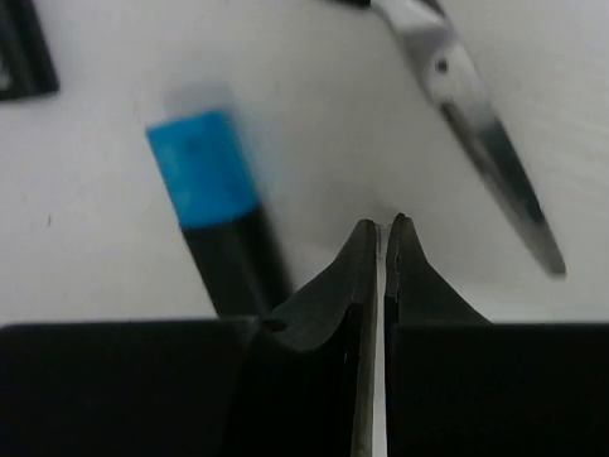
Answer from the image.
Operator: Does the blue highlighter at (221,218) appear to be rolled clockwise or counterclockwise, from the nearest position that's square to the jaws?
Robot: counterclockwise
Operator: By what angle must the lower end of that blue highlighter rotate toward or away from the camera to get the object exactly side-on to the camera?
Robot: turn it 13° toward the camera
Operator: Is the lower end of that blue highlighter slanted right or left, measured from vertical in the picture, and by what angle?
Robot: 20° right
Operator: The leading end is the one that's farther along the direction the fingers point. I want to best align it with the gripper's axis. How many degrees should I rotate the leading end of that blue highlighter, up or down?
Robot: turn it 54° down
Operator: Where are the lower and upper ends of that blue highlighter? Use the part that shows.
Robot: (258,318) and (183,116)
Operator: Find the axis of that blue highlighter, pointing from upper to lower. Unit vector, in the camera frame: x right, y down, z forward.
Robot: [0.31, 0.91, 0.29]
